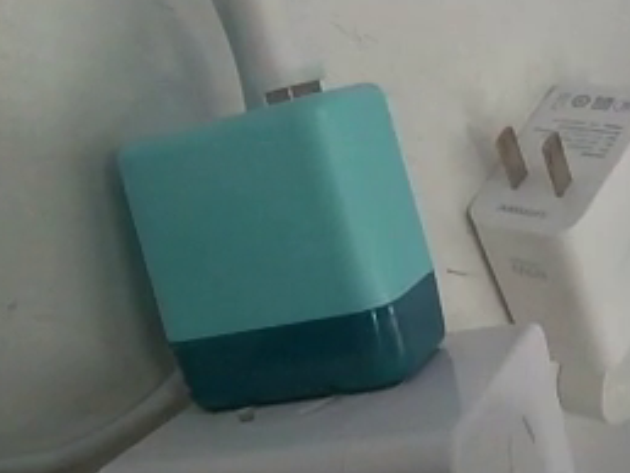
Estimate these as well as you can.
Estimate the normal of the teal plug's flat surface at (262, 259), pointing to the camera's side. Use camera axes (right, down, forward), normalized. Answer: (-0.36, 0.15, -0.92)
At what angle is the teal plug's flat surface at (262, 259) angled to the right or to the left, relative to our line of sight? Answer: Left by 25 deg.
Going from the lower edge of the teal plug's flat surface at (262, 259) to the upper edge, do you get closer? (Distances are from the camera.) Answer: Yes.
